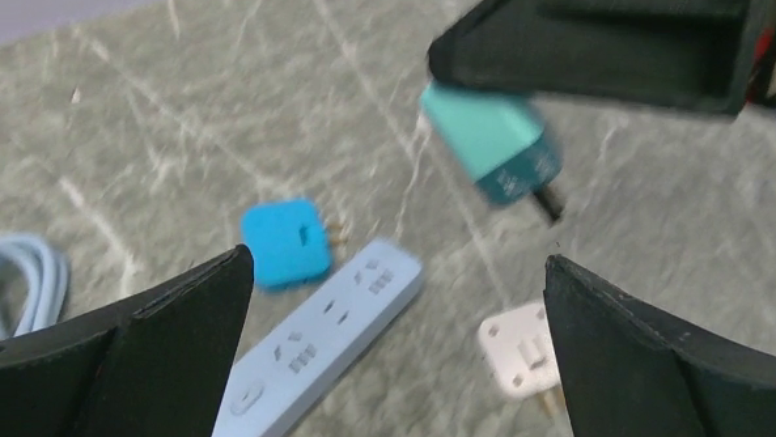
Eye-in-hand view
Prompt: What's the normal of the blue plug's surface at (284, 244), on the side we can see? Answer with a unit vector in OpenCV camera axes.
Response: x=0.15, y=-0.54, z=-0.83

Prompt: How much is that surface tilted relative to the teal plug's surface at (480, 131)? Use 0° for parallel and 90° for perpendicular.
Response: 57°

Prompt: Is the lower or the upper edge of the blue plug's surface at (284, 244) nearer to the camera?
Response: the lower edge

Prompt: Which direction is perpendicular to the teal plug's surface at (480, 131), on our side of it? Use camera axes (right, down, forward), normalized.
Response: x=-0.38, y=0.24, z=-0.89

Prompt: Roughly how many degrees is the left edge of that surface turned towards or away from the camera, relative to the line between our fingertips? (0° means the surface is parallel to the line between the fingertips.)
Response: 19° away from the camera

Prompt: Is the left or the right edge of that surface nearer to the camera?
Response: the right edge

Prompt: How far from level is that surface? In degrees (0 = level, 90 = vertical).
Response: 56°

